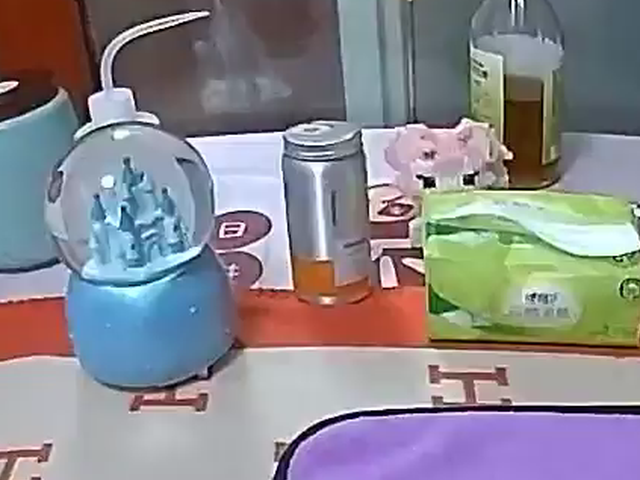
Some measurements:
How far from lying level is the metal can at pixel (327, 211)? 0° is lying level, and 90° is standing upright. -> 82°.
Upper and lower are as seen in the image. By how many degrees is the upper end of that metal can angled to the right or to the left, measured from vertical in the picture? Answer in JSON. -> {"direction": "left", "degrees": 3}
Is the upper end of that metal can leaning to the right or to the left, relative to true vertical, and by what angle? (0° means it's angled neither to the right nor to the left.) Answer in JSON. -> {"direction": "right", "degrees": 1}
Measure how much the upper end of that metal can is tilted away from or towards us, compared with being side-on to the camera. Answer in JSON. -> {"direction": "towards", "degrees": 19}
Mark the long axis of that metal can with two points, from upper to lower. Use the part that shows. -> (321, 121) and (332, 303)
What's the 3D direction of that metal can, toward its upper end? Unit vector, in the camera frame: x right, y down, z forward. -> (-0.06, -0.93, -0.36)
